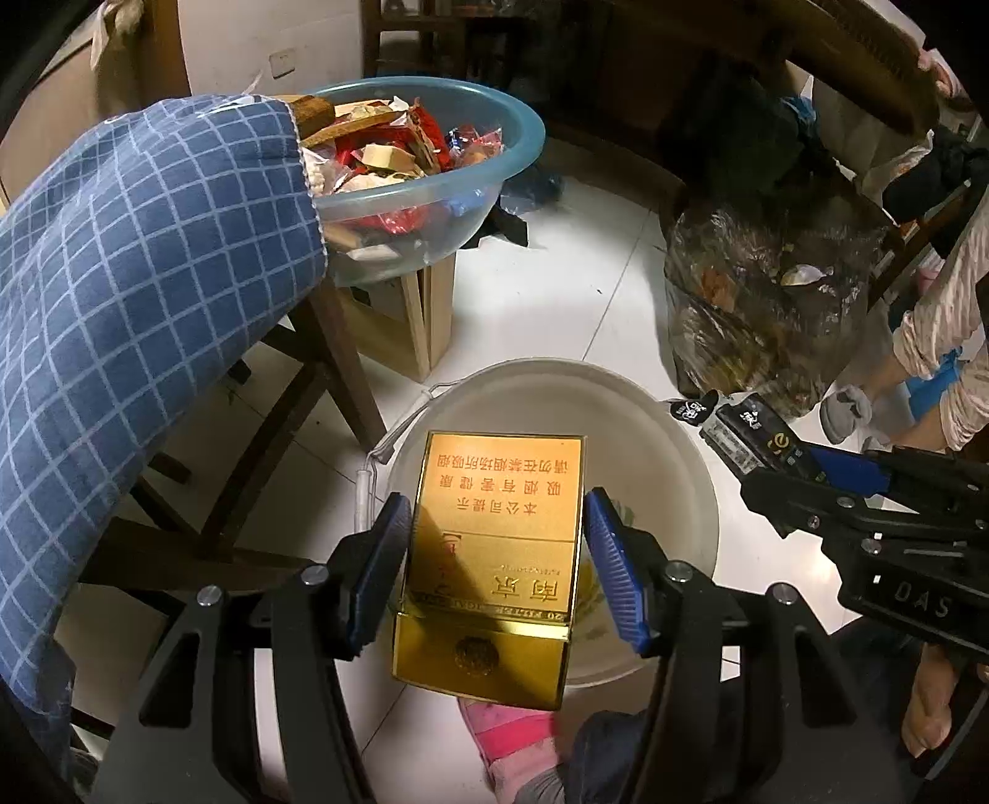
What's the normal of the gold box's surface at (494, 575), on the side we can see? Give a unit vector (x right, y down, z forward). (-0.20, -0.54, -0.82)
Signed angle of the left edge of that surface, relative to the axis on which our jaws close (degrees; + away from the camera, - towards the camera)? 12
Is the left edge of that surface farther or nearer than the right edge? Farther.
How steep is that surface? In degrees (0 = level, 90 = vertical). 19°.
